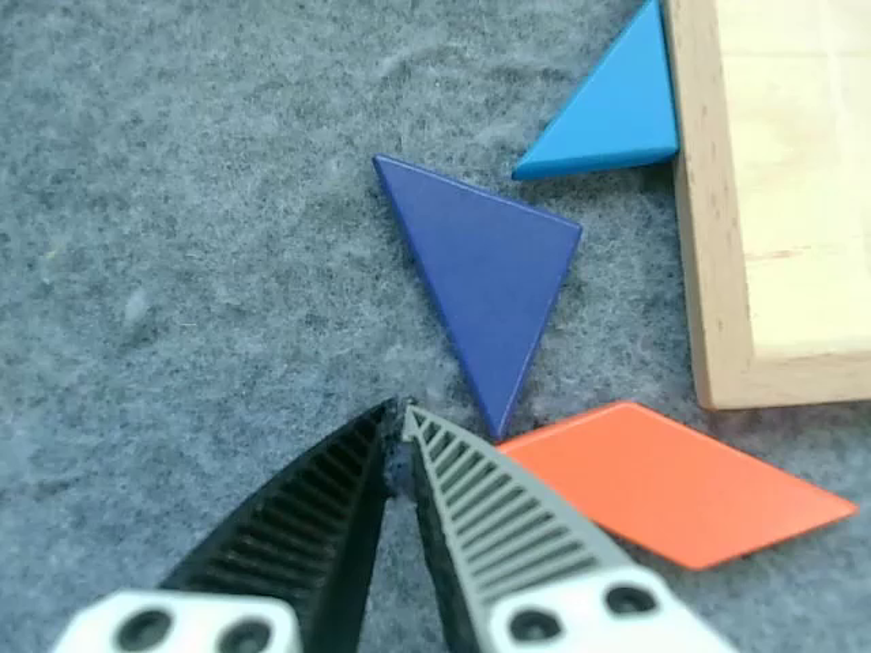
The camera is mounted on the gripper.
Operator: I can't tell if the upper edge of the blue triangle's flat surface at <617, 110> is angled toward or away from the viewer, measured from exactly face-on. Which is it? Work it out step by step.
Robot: Normal (right, down, forward): (-0.07, -0.08, -0.99)
Result: Away
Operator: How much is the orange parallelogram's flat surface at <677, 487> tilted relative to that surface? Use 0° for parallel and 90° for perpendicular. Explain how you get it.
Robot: Normal (right, down, forward): (-0.10, -0.10, -0.99)
Other normal: (-0.07, -0.08, -0.99)
Result: 2 degrees
